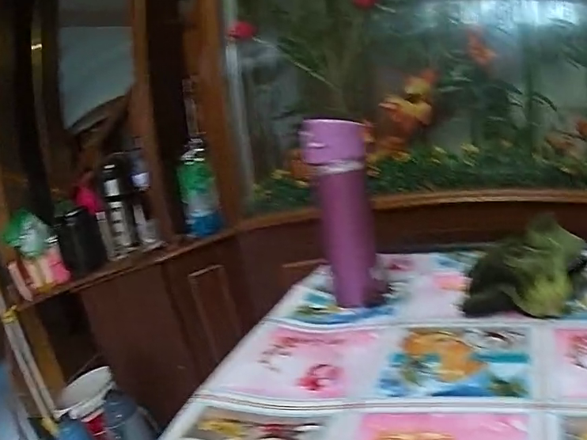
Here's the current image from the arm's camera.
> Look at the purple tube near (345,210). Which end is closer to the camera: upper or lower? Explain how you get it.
Ends: upper (334,114); lower (359,307)
Axis, lower to upper (right, down, forward): (-0.20, -0.97, -0.16)
Result: upper
